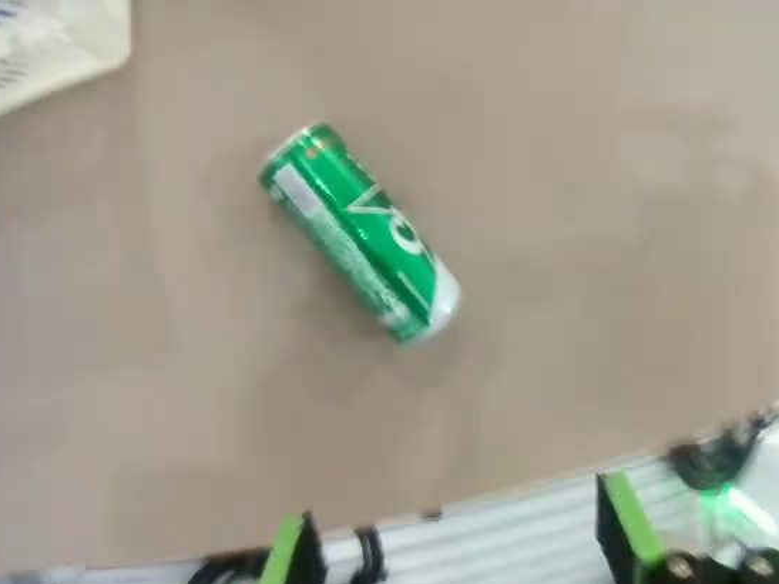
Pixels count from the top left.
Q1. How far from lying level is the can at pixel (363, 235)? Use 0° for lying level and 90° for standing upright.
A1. 1°

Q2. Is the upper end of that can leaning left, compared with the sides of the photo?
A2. yep

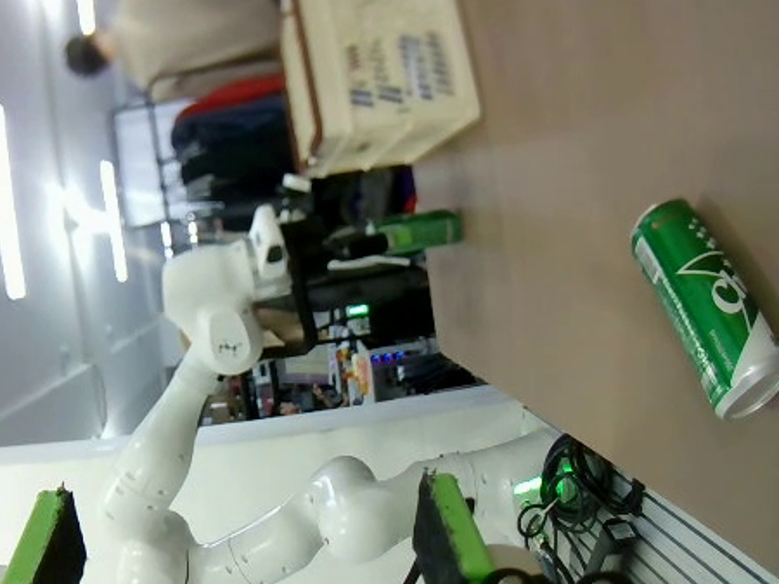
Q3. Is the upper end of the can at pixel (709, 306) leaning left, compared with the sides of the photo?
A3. yep

